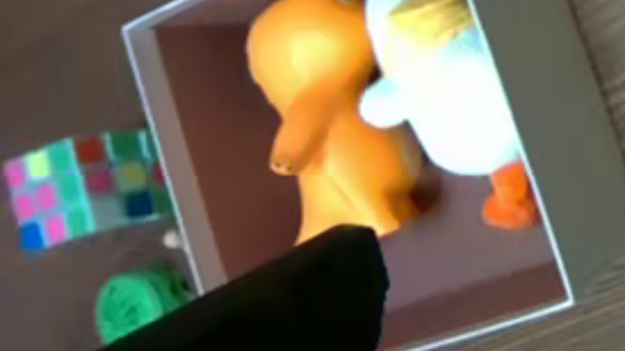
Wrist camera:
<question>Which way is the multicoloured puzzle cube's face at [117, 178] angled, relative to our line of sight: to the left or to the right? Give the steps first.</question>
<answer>Normal (right, down, forward): x=0.68, y=-0.16, z=-0.72
Result: To the right.</answer>
